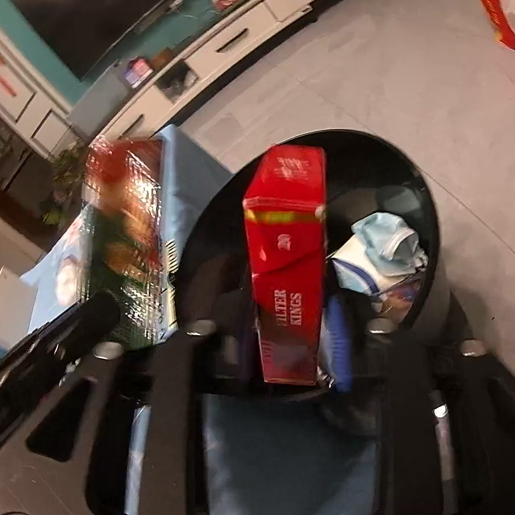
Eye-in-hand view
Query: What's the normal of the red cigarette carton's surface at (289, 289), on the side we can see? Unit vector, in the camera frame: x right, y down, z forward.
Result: (-0.06, 0.58, -0.81)
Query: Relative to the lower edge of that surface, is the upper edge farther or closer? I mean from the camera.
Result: closer
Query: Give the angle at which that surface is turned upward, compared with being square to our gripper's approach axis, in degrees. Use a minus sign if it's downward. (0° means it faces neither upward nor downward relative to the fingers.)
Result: -9
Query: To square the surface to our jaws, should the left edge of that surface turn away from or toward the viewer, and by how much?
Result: turn it 2° away from the viewer
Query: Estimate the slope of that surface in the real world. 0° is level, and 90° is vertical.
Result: 70°
